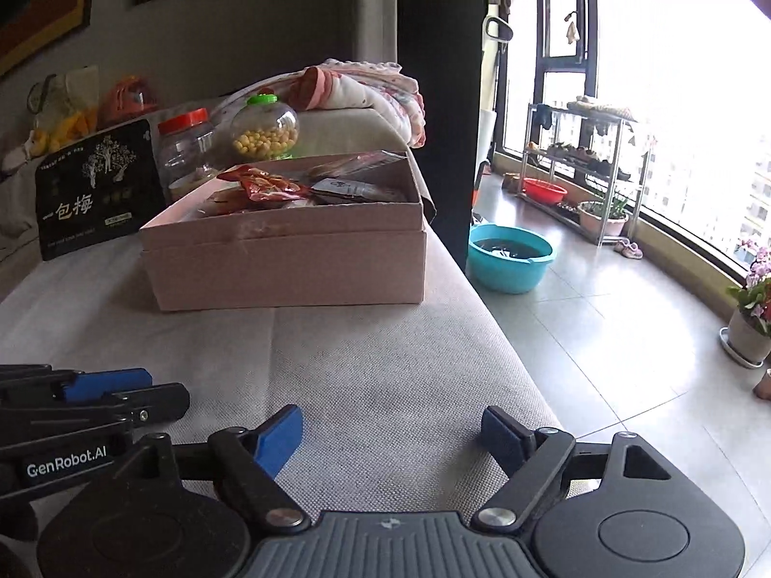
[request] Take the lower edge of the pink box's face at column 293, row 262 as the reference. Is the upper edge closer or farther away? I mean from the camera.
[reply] Closer.
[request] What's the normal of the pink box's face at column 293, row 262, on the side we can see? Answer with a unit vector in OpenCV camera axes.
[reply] (0.01, 0.50, -0.87)
